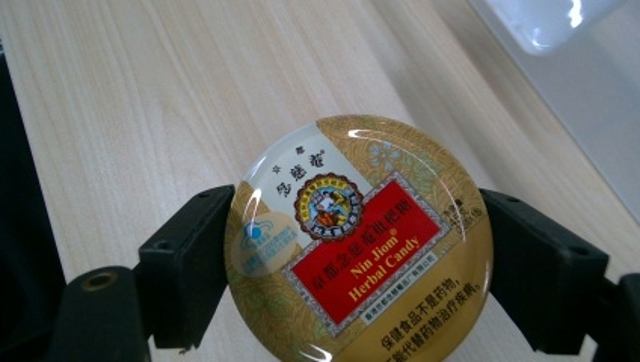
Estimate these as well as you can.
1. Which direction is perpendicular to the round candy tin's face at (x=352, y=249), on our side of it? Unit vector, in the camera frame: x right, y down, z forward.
[-0.02, -0.22, -0.98]
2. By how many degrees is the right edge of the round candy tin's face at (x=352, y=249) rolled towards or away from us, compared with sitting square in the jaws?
2 deg towards.
